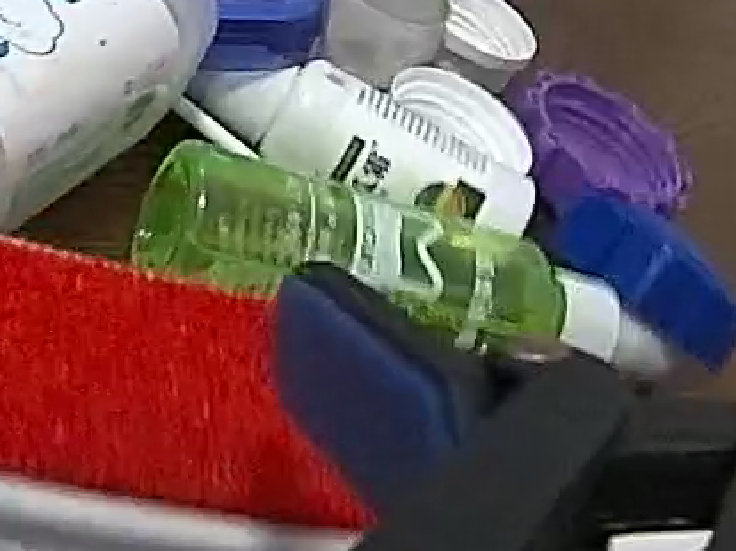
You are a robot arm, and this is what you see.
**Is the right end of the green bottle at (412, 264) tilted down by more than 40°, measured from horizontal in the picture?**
No.

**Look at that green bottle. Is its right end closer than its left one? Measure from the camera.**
No.

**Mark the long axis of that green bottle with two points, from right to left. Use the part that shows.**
(675, 342) and (148, 180)

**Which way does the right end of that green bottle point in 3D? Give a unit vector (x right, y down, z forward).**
x=0.83, y=0.26, z=0.50

